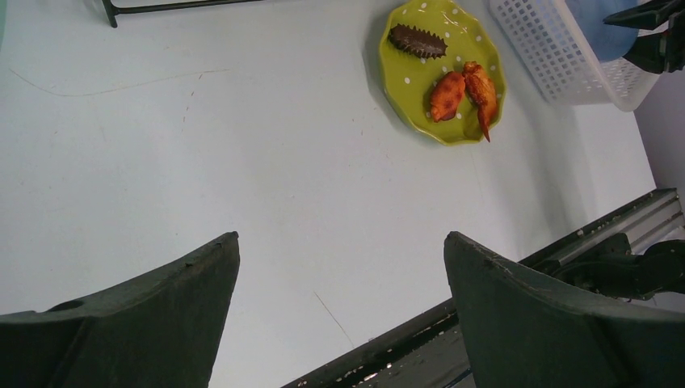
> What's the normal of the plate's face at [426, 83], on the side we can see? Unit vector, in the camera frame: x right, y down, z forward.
(0.40, -0.12, -0.91)
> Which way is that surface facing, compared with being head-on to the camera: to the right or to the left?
To the right.
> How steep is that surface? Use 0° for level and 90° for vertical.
1°.
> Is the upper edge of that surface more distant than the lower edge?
Yes.
